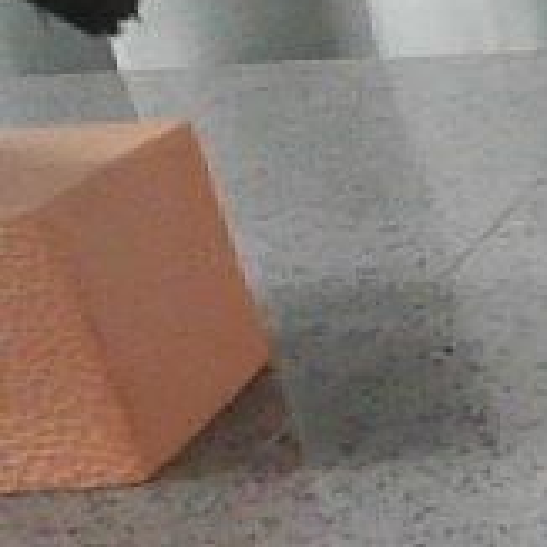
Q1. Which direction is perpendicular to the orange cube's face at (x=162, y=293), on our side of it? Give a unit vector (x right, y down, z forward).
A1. x=0.87, y=-0.09, z=-0.49

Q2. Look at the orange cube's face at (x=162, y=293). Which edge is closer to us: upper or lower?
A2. the lower edge

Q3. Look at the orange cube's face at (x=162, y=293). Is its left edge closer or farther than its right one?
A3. closer

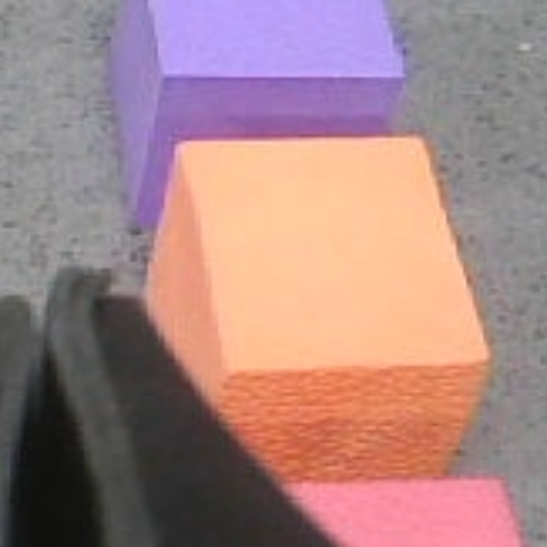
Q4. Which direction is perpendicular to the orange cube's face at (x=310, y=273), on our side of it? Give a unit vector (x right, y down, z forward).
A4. x=0.18, y=-0.59, z=-0.78

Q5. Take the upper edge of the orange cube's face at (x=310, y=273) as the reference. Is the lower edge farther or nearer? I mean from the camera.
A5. nearer

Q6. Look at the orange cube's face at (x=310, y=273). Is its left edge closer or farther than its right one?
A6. closer

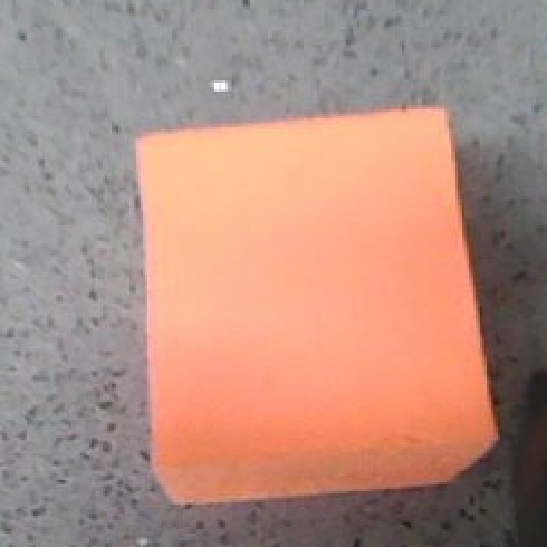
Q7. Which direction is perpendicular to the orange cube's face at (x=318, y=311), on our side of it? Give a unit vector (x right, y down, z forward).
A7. x=0.01, y=-0.31, z=-0.95

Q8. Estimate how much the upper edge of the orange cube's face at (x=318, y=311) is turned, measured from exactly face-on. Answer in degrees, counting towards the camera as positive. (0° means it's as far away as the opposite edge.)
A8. -16

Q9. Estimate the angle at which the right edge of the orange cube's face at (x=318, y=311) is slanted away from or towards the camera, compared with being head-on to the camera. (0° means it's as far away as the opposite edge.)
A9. away from the camera by 3°

